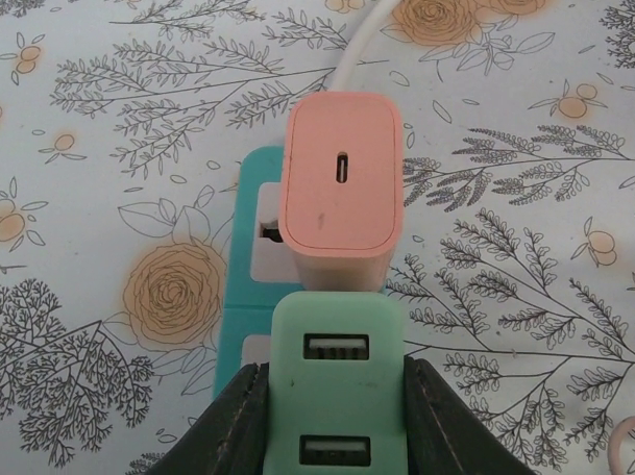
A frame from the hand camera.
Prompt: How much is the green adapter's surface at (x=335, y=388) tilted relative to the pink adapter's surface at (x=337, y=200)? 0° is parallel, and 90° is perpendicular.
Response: 1 deg.

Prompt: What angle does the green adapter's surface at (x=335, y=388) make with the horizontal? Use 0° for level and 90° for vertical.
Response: 2 deg.

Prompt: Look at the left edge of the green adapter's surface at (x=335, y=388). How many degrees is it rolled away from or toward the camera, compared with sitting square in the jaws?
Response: 0 deg.

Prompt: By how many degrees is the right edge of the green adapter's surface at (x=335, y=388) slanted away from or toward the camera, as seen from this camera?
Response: 1 deg toward.

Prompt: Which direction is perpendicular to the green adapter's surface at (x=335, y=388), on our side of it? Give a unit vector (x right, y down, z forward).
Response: (-0.05, -0.32, -0.95)

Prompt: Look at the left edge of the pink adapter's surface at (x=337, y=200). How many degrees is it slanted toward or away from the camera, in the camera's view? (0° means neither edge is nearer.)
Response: 1 deg away.

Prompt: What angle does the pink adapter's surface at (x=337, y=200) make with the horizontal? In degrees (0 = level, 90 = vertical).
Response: 2 deg.

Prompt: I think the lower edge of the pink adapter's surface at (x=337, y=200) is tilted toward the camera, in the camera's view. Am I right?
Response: Yes.

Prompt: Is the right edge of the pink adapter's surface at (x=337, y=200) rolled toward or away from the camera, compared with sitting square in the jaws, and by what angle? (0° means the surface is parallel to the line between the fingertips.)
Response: 1 deg toward.

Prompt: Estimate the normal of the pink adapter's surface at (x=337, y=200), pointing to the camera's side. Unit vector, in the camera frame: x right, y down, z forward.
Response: (-0.05, -0.31, -0.95)

